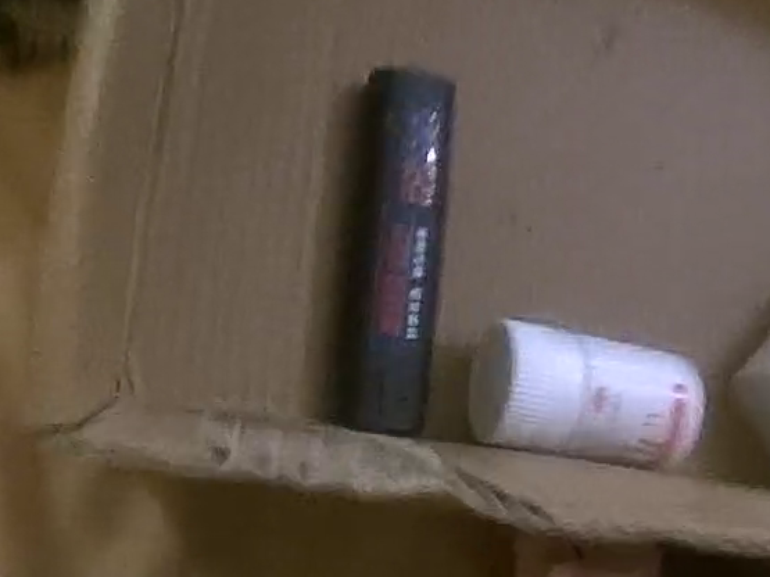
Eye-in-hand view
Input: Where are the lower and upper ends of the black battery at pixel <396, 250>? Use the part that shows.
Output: <381, 433> and <407, 68>
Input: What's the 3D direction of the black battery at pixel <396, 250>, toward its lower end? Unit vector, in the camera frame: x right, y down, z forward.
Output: (-0.08, 0.98, -0.20)
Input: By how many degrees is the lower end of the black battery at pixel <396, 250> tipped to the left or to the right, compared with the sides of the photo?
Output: Left by 4°
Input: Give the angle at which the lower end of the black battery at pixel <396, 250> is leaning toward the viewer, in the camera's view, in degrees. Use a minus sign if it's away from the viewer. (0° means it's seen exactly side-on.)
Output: 15
